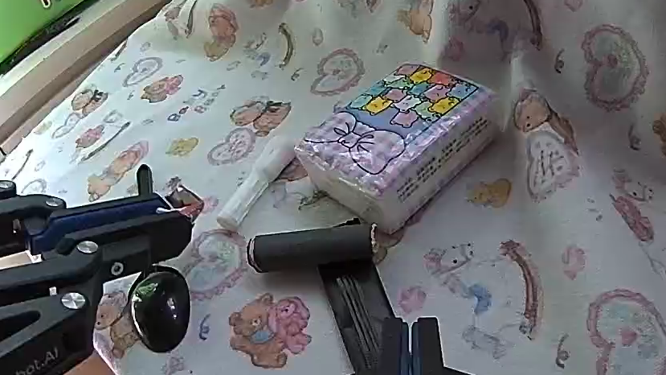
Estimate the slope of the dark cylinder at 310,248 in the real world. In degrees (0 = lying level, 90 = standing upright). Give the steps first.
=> Ends: right 374,239; left 247,257
Axis, left to right (right, down, forward): (0.98, -0.15, -0.15)
Up: (-0.24, -0.68, -0.69)
Result: 2°
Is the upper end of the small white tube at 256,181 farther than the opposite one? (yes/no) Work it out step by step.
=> Ends: upper 292,135; lower 222,227
Axis, lower to upper (right, down, forward): (0.49, -0.73, 0.48)
Result: yes
